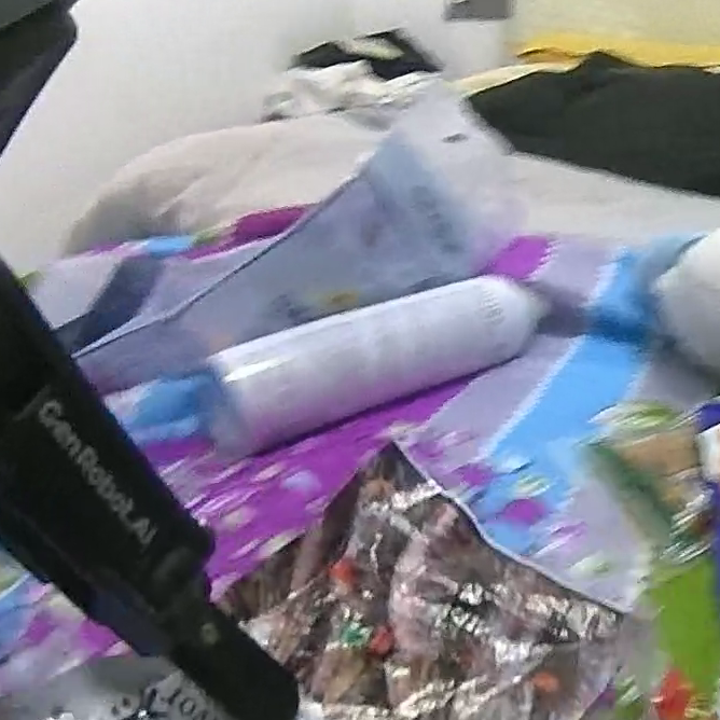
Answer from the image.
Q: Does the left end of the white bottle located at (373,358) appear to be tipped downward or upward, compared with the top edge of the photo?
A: downward
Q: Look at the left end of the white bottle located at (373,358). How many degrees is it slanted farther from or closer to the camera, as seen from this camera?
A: closer to the camera by 30°
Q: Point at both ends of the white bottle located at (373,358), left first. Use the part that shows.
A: (205,419) and (544,305)
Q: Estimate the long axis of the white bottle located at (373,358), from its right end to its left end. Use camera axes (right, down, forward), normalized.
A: x=-0.84, y=0.27, z=-0.46
